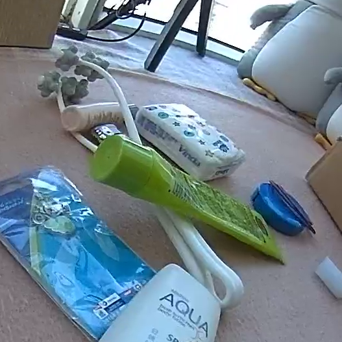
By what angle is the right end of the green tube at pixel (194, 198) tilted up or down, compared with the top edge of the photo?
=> 26° down
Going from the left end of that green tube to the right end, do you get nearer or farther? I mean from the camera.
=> farther
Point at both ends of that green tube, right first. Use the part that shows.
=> (290, 251) and (92, 154)
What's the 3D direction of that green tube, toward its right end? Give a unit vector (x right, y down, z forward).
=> x=0.69, y=0.36, z=0.63
